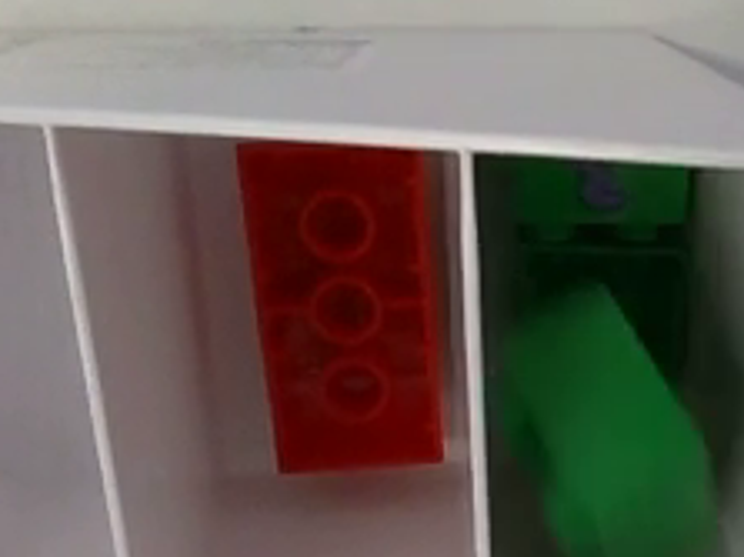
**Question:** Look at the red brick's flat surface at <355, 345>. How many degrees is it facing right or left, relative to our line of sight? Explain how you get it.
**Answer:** Normal (right, down, forward): [-0.09, 0.23, -0.97]
Result: left by 6°

